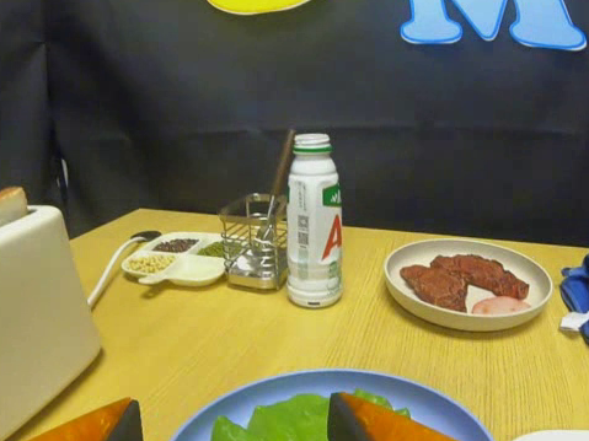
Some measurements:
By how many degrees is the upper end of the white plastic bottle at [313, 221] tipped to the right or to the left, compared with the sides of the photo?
1° right.
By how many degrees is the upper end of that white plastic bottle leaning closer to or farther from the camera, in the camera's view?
14° closer.
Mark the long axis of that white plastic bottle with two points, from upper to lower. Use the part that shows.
[313, 133] and [310, 308]
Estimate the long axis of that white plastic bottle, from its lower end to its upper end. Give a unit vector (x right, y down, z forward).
[0.01, -0.97, -0.23]
